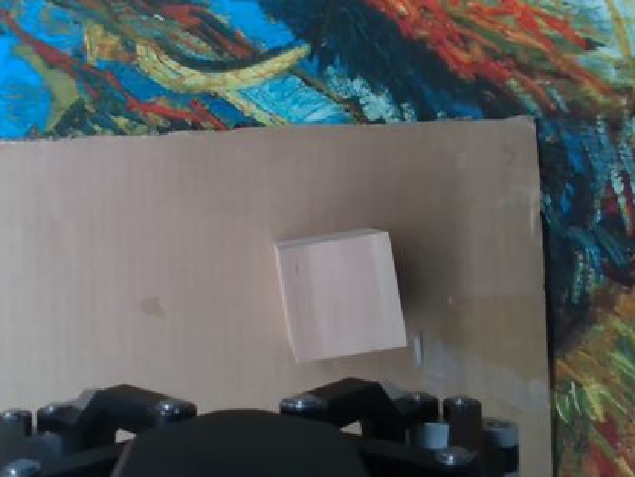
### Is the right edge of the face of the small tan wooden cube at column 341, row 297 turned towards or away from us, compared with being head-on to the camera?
away from us

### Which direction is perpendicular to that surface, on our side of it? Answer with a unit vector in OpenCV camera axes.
x=0.11, y=0.05, z=-0.99

